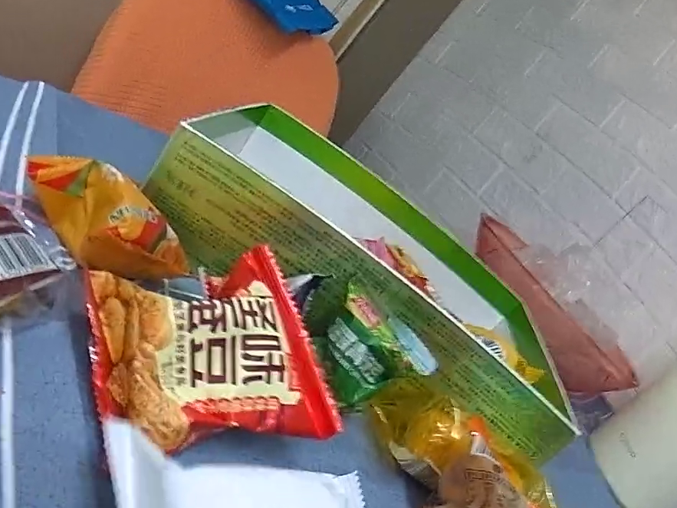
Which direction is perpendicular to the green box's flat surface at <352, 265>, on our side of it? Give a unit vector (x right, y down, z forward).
[-0.13, 0.32, -0.94]
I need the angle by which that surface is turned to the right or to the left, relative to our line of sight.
left by 6°
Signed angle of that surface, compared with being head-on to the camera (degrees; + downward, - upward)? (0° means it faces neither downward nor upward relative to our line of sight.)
20
